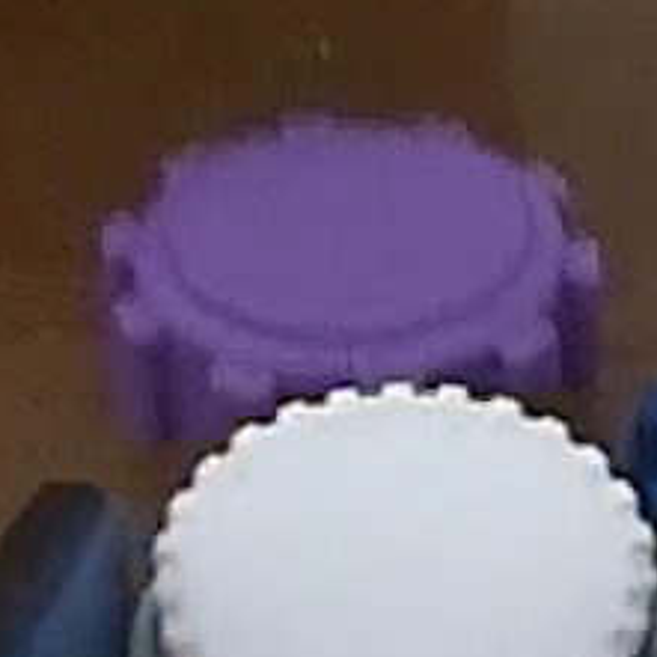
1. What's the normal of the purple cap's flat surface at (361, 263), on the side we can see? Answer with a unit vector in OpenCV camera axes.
[-0.04, -0.78, -0.63]
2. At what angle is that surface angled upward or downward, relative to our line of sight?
Up by 53°.
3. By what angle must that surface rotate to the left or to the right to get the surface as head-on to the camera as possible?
Turn it right by 3°.
